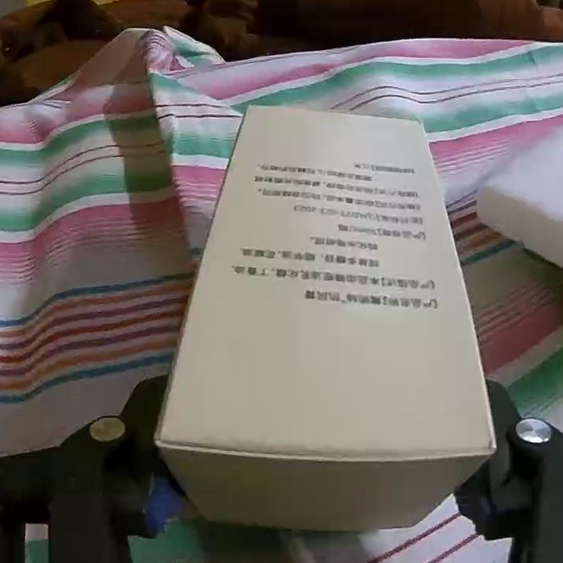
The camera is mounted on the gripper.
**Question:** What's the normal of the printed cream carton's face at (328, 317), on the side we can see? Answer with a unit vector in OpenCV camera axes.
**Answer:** x=0.04, y=-0.61, z=-0.79

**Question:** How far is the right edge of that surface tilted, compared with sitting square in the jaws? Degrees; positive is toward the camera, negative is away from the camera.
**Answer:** -5

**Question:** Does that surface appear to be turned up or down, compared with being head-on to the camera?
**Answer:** up

